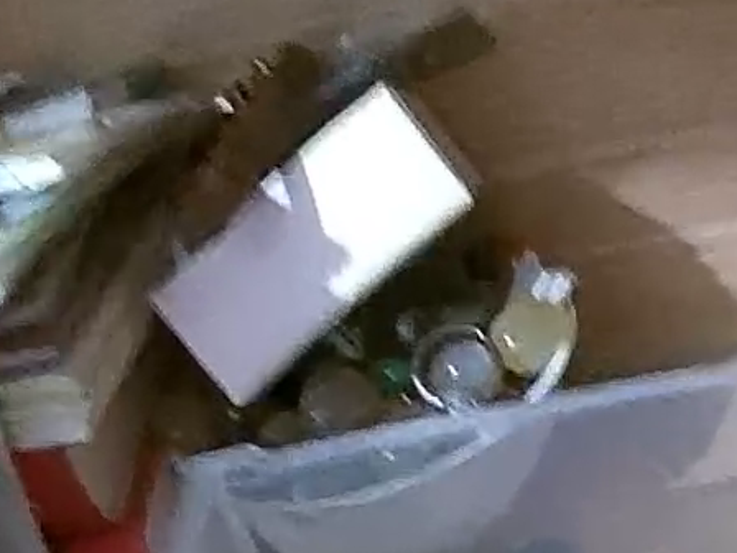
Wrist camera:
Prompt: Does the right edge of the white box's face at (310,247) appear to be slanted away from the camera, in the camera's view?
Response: nope

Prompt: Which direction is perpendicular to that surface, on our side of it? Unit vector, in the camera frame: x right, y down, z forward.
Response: (-0.10, 0.18, -0.98)

